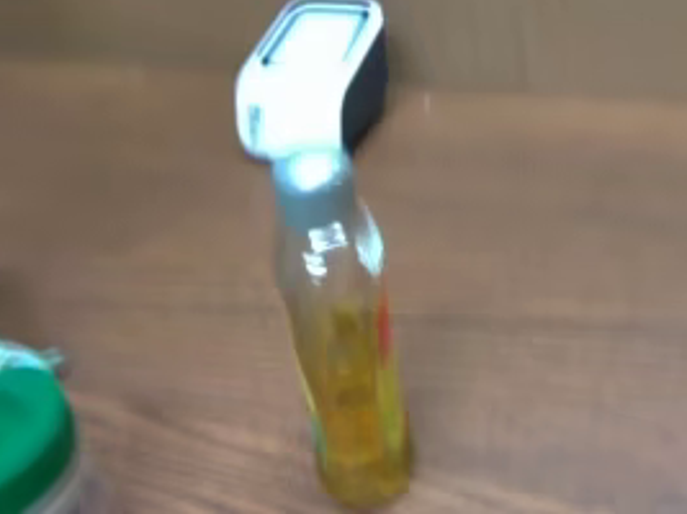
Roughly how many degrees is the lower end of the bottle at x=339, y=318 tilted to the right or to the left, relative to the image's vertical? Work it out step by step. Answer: Ends: lower x=376, y=505; upper x=307, y=149
Result: 11° right
